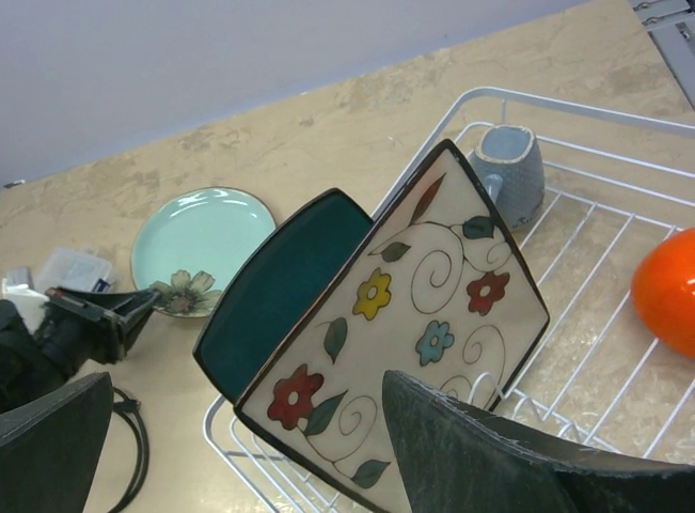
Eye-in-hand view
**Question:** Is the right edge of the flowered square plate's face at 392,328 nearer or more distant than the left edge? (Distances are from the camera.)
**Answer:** more distant

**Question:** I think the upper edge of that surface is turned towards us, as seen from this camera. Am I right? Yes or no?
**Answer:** yes

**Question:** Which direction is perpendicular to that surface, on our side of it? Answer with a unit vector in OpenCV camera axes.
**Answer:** (0.63, 0.23, -0.74)

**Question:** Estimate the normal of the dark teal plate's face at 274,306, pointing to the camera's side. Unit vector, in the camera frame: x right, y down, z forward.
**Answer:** (0.63, 0.20, -0.75)

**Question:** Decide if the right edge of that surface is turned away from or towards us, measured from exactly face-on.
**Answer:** away

